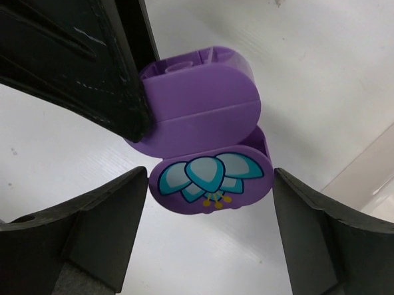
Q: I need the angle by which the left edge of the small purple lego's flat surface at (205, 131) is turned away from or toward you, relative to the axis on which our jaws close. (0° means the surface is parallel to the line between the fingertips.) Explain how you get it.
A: Normal (right, down, forward): [-0.01, 0.60, -0.80]
Line between the fingertips: [1.00, 0.00, -0.09]
Result: Toward me by 4 degrees
